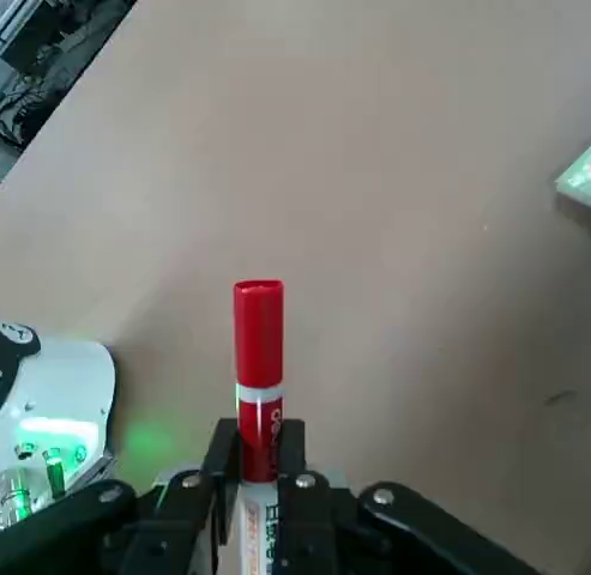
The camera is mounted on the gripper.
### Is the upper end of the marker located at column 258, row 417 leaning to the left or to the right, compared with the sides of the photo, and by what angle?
0°

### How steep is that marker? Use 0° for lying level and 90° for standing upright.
32°

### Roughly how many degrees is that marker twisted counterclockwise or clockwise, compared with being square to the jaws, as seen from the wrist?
1° clockwise

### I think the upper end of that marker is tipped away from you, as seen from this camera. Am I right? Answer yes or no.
no

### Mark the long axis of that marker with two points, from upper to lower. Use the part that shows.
column 258, row 280 and column 258, row 574

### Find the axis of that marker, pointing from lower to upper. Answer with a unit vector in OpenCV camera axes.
(0.02, -0.98, -0.21)

